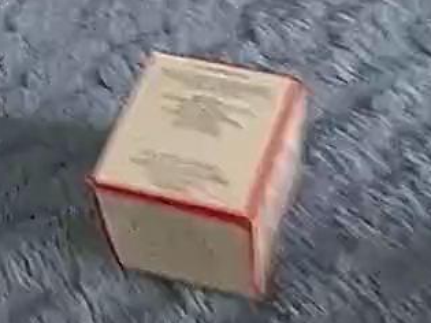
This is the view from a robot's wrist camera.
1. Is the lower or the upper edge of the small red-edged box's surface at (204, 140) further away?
upper
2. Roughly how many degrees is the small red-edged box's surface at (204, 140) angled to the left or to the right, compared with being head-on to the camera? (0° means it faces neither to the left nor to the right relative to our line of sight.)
left by 6 deg
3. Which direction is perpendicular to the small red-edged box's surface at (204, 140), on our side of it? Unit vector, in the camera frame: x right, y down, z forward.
x=-0.08, y=-0.55, z=-0.83
